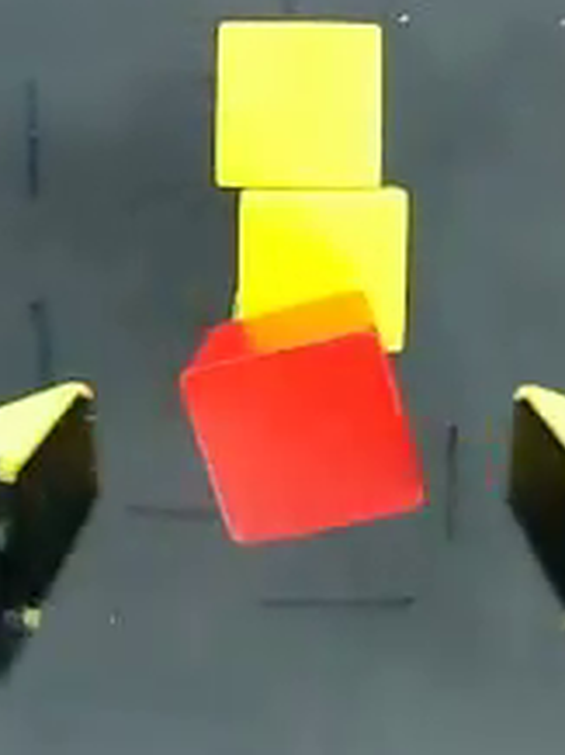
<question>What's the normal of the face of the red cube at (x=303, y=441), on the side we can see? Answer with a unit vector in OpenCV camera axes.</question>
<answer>[-0.10, 0.35, -0.93]</answer>
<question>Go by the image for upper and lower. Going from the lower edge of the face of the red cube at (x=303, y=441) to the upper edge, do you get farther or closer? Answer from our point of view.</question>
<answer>closer</answer>
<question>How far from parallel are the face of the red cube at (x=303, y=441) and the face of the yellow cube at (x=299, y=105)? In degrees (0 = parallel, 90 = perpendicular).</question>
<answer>4 deg</answer>
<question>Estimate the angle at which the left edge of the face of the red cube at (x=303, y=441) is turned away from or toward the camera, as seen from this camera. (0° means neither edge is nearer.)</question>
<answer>away by 4 deg</answer>
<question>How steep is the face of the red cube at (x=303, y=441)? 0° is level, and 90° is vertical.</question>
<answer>4 deg</answer>
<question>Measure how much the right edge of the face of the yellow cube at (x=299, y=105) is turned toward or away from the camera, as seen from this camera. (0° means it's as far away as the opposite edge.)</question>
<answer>toward by 2 deg</answer>
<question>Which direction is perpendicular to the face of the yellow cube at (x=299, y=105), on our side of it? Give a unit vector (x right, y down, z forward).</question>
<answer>[-0.06, 0.28, -0.96]</answer>
